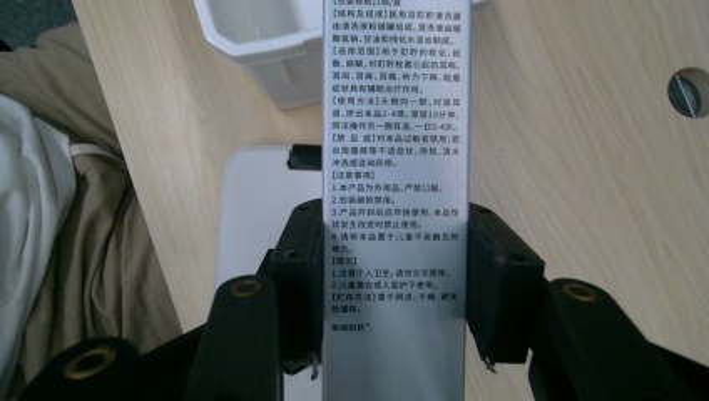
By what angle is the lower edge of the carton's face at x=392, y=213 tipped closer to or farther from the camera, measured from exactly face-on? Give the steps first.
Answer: Normal (right, down, forward): x=0.04, y=0.00, z=-1.00
Result: 2° farther
